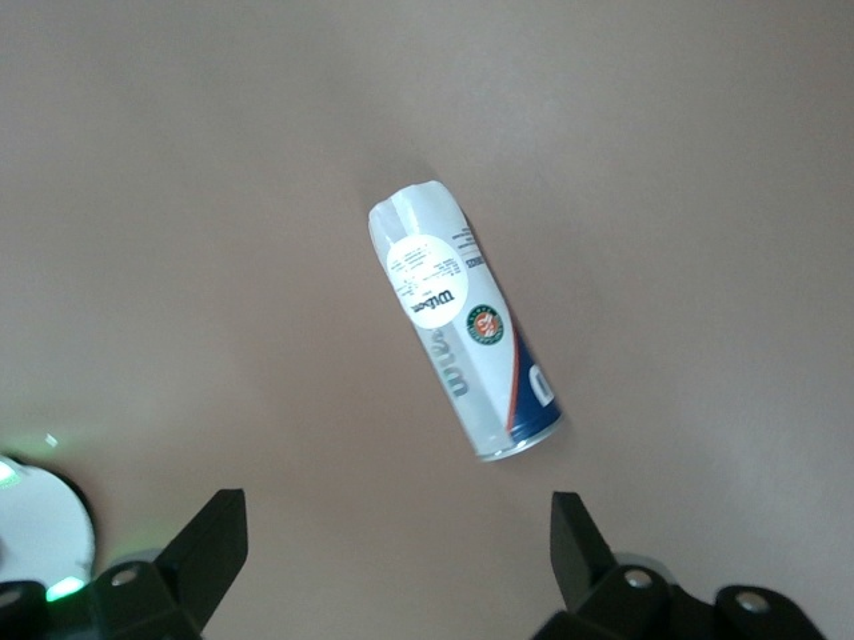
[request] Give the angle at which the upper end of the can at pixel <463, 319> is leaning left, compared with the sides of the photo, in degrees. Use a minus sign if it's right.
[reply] 26
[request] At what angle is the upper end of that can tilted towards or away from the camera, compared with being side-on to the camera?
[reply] Towards the camera by 1 deg.
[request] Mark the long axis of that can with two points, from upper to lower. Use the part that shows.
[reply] <401, 190> and <525, 449>
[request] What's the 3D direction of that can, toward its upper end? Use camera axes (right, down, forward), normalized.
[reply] (-0.43, -0.90, 0.01)
